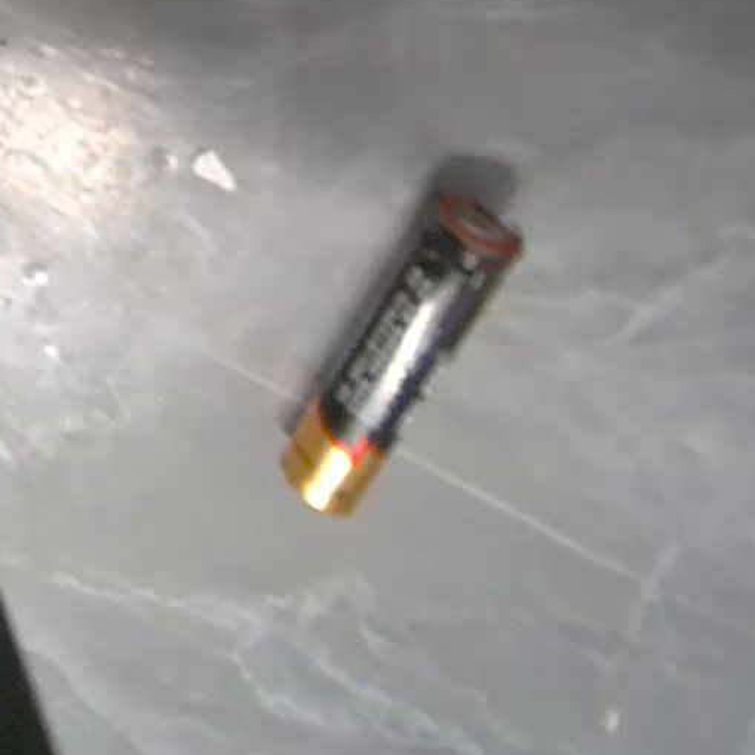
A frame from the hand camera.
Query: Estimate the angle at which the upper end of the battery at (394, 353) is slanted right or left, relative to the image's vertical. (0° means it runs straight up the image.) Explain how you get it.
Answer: Ends: upper (483, 206); lower (304, 500)
Result: right by 31 deg
